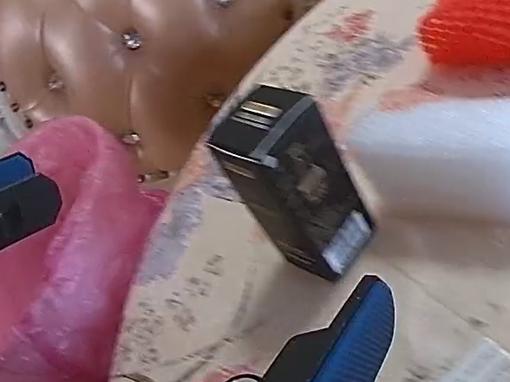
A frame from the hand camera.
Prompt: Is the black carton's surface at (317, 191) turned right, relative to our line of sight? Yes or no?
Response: Yes.

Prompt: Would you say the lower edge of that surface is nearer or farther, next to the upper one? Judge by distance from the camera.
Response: Farther.

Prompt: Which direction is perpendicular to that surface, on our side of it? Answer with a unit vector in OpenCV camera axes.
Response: [0.61, 0.26, -0.75]

